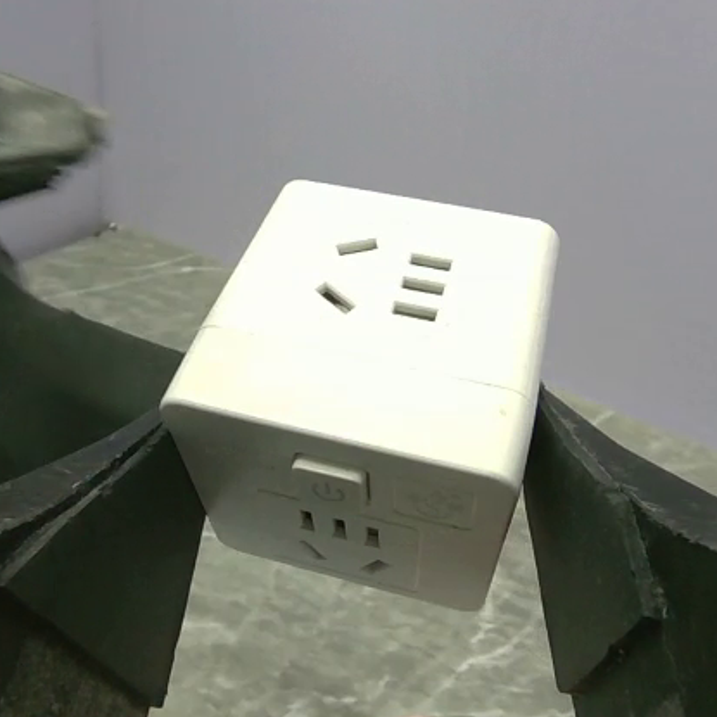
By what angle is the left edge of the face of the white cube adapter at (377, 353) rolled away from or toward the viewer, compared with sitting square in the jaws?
1° toward the viewer.
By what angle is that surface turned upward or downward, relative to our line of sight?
36° upward.
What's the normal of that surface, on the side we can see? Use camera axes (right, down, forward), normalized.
x=-0.02, y=-0.58, z=-0.82
